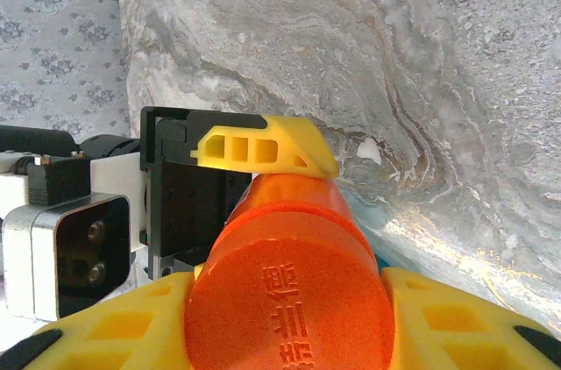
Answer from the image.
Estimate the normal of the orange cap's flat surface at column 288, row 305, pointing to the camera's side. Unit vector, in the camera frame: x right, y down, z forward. [-0.03, 0.19, -0.98]
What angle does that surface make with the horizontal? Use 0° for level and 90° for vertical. 48 degrees
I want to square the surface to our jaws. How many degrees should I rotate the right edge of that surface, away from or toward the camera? Turn it away from the camera by 1 degree
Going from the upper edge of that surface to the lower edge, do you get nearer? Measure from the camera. No
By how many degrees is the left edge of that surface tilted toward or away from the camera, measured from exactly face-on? 0 degrees
